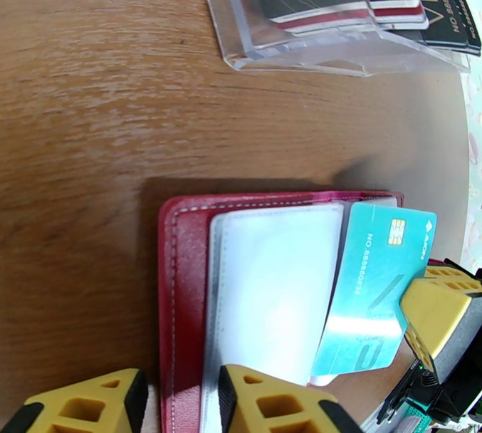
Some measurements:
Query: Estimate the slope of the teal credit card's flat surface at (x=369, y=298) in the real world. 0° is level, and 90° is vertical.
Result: 31 deg
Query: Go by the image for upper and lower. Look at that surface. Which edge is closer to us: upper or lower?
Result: Upper
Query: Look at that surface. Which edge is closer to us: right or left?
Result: Left
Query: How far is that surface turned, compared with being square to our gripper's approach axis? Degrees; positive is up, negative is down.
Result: 15
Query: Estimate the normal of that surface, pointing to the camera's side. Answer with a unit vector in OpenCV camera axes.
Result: x=0.10, y=0.19, z=-0.98
